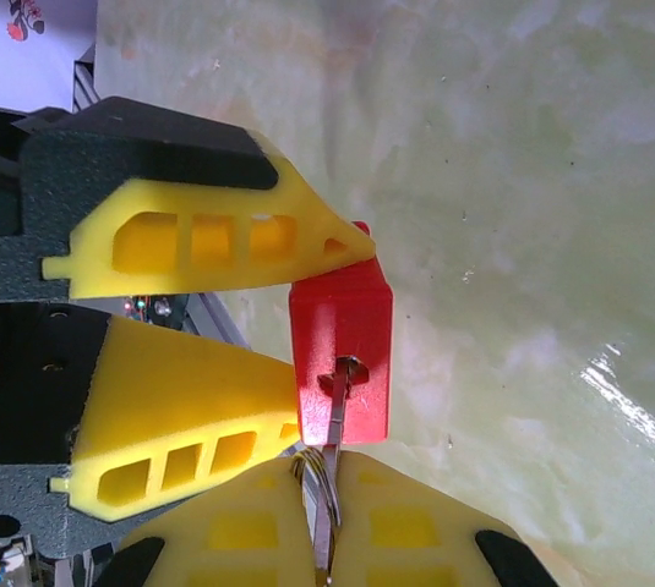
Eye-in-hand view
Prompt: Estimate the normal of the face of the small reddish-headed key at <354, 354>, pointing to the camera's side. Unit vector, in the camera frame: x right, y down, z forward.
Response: x=0.06, y=0.40, z=-0.92

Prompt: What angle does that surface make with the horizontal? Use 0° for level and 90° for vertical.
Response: 57°

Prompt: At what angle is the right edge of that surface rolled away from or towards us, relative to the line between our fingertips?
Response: away from us by 1°

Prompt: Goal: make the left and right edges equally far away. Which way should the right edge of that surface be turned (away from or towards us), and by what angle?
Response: turn it towards us by 7°

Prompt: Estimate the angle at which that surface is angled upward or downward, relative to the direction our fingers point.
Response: upward by 1°

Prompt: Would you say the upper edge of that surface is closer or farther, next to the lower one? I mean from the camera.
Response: closer

